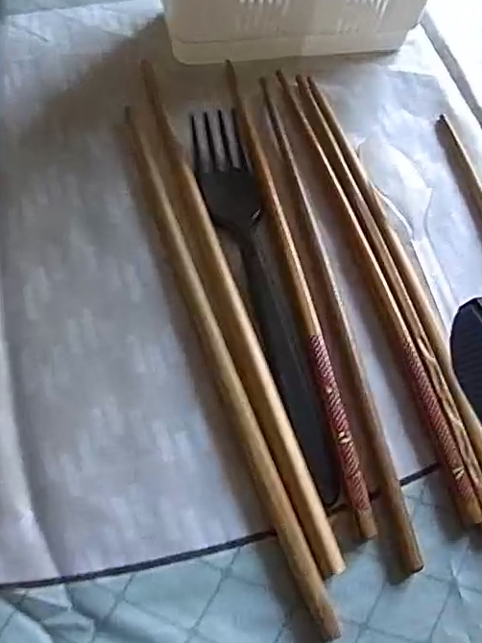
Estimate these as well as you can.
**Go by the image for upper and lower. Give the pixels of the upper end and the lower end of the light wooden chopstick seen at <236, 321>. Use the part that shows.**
<141, 62> and <334, 574>

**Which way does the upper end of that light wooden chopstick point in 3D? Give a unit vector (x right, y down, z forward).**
(-0.34, -0.90, 0.28)

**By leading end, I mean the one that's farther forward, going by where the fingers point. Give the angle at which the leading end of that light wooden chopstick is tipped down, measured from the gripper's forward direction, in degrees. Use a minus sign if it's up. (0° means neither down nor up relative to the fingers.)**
-39

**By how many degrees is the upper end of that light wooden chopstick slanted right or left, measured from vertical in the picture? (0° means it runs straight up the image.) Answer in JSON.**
{"direction": "left", "degrees": 21}

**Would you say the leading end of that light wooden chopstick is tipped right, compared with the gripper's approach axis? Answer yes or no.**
no

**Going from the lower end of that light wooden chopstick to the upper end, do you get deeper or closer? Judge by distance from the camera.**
deeper

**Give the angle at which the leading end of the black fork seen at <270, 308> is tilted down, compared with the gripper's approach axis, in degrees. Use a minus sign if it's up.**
-39

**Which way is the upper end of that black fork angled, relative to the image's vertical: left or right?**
left

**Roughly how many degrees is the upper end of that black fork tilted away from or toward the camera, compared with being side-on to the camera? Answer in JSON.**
{"direction": "away", "degrees": 19}

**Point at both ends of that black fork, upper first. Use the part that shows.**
<205, 111> and <334, 504>

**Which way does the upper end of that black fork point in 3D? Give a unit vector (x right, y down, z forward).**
(-0.28, -0.92, 0.28)

